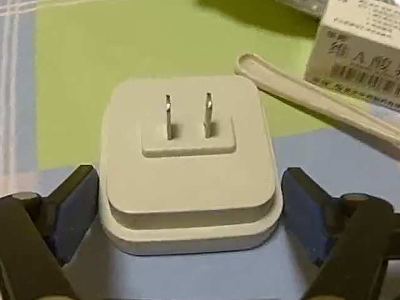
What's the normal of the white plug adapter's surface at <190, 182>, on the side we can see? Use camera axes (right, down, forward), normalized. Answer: (0.04, -0.49, -0.87)
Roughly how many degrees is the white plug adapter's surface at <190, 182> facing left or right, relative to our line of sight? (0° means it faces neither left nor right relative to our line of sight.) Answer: right by 1 degree
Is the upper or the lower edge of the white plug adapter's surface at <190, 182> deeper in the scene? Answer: the upper edge
